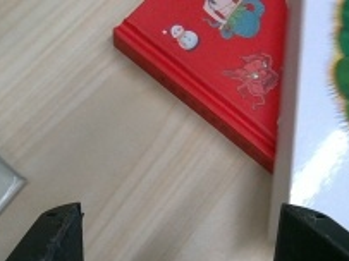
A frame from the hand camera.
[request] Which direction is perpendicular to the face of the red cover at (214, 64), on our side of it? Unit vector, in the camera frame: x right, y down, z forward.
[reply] (0.17, -0.36, -0.92)
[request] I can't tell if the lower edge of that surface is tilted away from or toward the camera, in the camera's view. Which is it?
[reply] toward the camera
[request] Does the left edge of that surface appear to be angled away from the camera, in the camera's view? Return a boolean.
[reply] false
